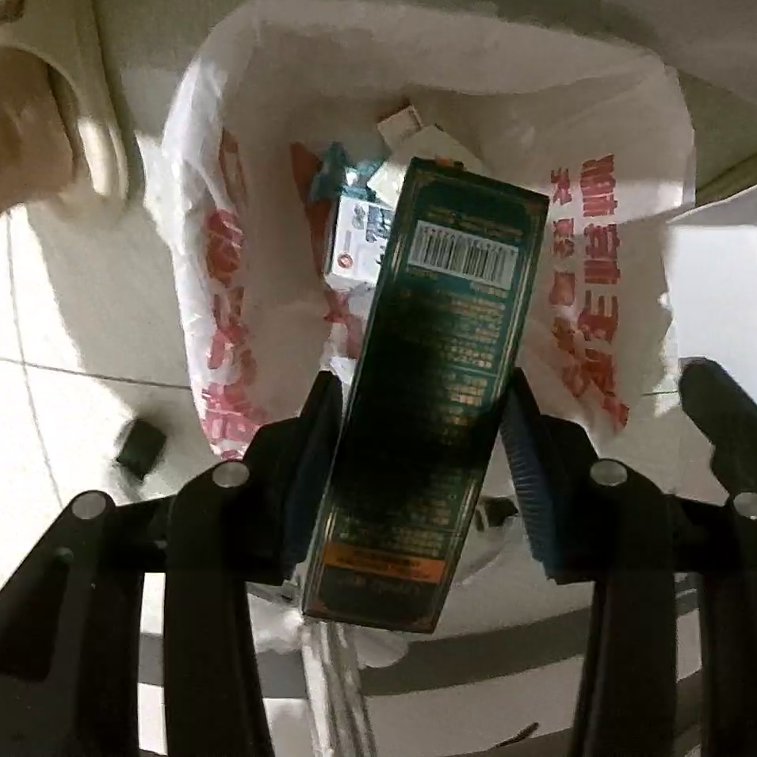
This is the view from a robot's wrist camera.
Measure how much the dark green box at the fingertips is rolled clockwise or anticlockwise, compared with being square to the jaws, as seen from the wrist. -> 15° clockwise
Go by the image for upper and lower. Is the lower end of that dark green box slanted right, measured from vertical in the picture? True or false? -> false
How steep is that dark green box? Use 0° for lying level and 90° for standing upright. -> 20°
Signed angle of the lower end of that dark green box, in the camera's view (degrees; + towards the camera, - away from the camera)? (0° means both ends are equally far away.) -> -10
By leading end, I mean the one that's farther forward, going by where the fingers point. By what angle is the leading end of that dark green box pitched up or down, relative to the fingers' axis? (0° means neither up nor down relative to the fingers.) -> 66° up
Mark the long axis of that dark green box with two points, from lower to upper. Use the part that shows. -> (364, 630) and (483, 174)
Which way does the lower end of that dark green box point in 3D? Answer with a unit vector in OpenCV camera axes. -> x=-0.25, y=0.96, z=0.11
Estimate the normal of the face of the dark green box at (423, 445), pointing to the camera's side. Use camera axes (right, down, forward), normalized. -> x=-0.02, y=0.09, z=-1.00
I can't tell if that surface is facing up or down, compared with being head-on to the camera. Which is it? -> down
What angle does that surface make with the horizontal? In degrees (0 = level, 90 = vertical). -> 27°
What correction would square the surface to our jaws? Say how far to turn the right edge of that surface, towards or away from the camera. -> turn it 3° towards the camera
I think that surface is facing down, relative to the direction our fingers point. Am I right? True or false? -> false
